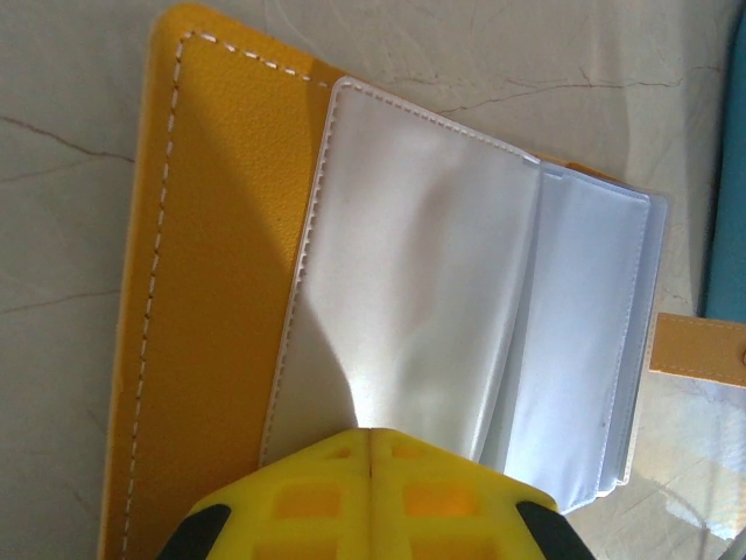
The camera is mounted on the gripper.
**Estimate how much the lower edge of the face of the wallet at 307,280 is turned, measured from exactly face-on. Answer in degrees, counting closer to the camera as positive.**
-12

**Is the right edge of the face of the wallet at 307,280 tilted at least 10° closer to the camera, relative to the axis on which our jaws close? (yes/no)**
no

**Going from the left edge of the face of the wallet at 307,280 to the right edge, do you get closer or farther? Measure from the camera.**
farther

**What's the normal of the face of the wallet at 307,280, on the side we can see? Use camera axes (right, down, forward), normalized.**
[0.55, 0.18, -0.82]

